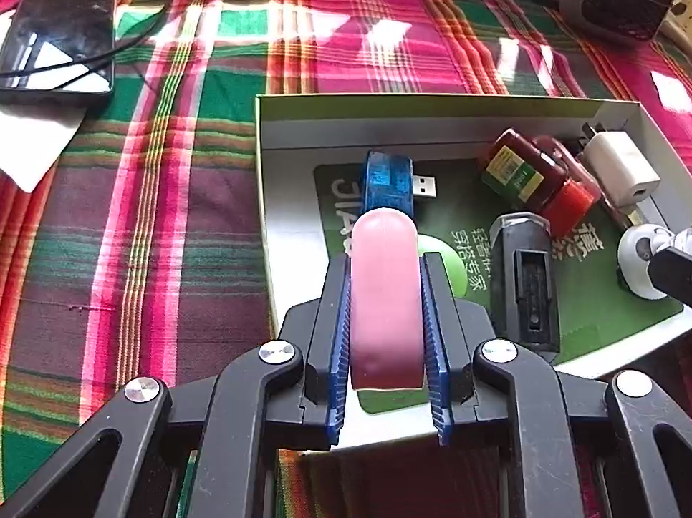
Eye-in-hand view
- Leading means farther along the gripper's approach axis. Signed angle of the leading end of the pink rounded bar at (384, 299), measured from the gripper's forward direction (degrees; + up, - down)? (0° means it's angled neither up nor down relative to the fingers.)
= 38
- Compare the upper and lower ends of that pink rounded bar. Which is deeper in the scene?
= upper
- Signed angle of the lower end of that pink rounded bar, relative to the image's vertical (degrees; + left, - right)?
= -2
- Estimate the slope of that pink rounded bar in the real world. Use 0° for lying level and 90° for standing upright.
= 5°
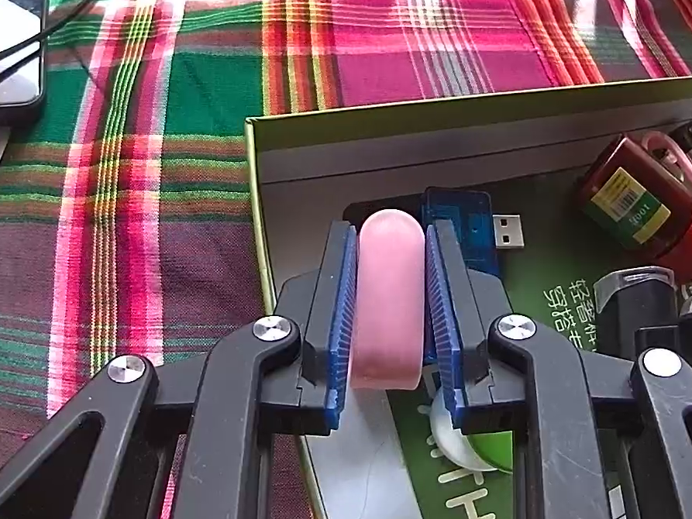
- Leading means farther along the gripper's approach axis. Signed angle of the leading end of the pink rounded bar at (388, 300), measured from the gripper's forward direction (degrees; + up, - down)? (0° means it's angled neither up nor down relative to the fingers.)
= 43
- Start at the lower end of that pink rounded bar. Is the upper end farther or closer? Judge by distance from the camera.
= farther
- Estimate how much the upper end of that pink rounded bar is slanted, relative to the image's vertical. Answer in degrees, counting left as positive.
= -3
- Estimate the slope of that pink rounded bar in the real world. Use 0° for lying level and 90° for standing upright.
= 7°
